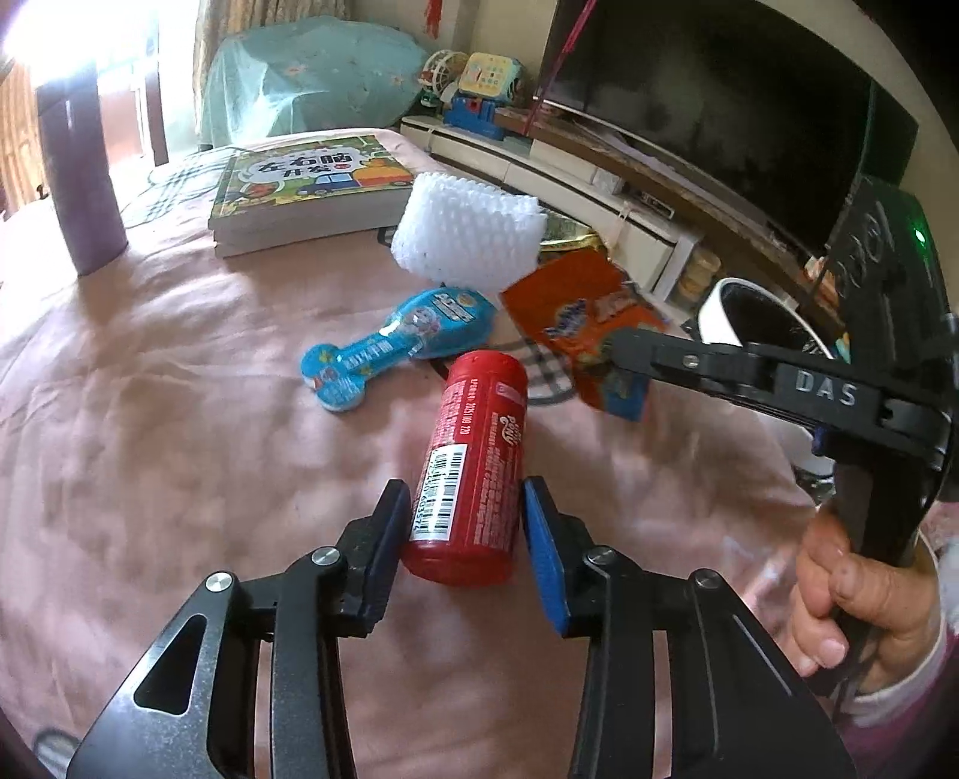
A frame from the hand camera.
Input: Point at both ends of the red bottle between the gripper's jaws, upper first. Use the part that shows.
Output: 491,349 and 453,586
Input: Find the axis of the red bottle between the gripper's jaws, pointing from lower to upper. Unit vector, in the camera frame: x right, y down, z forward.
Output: x=0.12, y=-0.68, z=0.73
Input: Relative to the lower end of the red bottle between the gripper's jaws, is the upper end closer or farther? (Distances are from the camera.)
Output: Farther
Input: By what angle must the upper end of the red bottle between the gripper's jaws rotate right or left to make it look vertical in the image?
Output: Turn it left by 9 degrees
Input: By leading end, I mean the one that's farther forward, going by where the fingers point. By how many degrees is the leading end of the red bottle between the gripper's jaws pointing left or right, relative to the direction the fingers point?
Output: Right by 10 degrees
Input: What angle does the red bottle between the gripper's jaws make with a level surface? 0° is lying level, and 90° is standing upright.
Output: 8 degrees
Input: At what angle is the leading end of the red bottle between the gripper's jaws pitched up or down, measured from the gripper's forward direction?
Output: Up by 29 degrees
